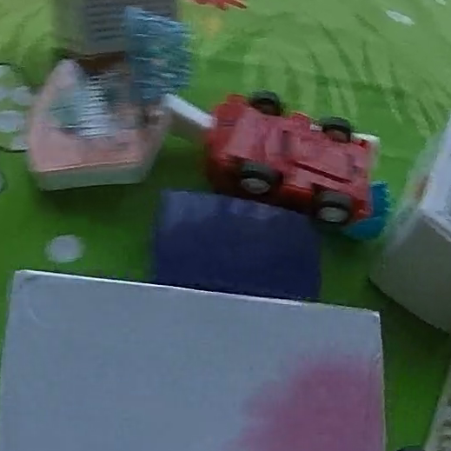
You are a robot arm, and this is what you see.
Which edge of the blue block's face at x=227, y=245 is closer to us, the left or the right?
The left edge
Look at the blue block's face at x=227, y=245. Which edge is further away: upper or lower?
The upper edge
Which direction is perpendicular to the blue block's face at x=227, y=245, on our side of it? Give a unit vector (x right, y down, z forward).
x=0.22, y=-0.36, z=-0.91
